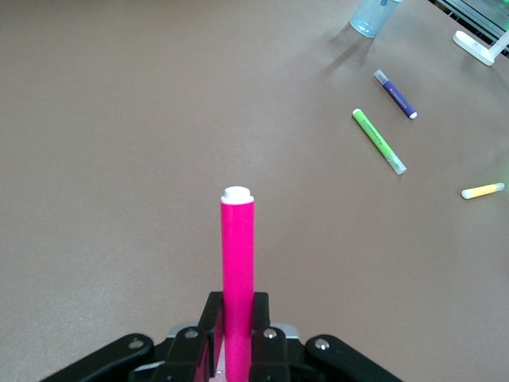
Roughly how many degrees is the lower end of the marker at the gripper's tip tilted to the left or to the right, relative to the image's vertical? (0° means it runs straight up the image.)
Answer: 0 degrees
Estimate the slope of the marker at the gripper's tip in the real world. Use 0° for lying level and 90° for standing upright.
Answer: 41 degrees
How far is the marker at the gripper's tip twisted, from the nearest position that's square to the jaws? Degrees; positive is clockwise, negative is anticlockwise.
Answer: 2
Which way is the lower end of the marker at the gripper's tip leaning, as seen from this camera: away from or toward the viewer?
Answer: away
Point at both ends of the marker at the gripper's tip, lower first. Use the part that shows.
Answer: (238, 381) and (238, 186)
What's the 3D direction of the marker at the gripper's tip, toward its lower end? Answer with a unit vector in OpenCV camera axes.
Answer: (-0.01, 0.99, 0.16)
